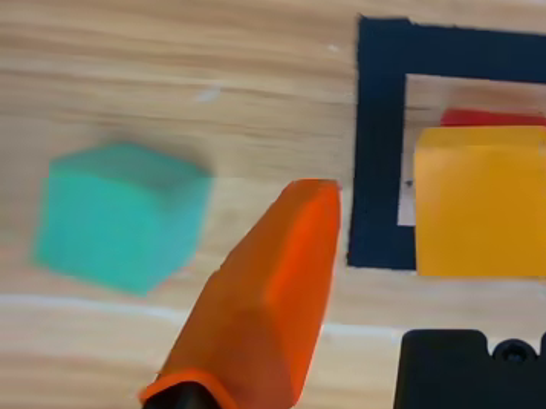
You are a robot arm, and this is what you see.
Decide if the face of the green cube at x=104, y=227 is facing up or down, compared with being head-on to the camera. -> Down.
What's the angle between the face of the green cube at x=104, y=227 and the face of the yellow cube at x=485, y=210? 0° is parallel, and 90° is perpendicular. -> 2 degrees.
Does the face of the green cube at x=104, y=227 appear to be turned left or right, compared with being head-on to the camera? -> Left.
